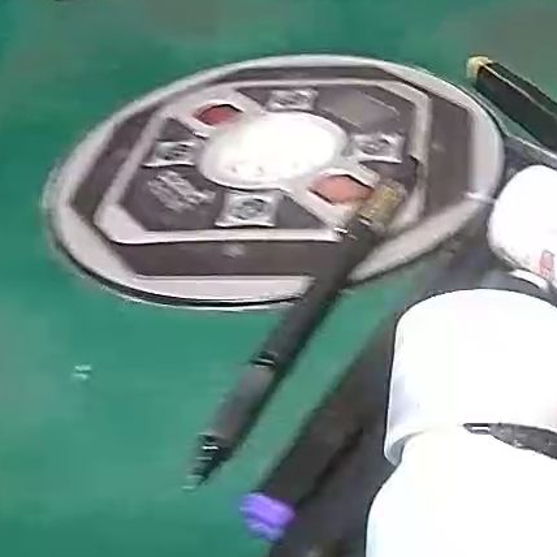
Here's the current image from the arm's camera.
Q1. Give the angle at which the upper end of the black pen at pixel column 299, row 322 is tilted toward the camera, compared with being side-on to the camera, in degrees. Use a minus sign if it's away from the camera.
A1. -41

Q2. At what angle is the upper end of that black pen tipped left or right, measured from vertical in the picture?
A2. 35 deg right

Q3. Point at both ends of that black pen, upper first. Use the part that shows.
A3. column 415, row 162 and column 189, row 486

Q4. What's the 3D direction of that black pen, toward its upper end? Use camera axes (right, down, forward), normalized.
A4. [0.47, -0.61, 0.64]

